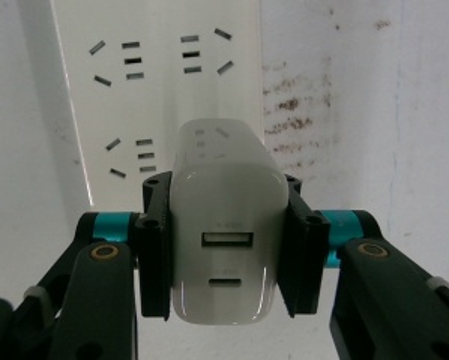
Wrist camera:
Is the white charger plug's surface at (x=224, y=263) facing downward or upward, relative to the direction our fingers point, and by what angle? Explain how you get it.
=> Normal (right, down, forward): (0.11, 0.30, -0.95)
Fingers: (-0.12, -0.30, 0.95)
Result: 0 degrees.
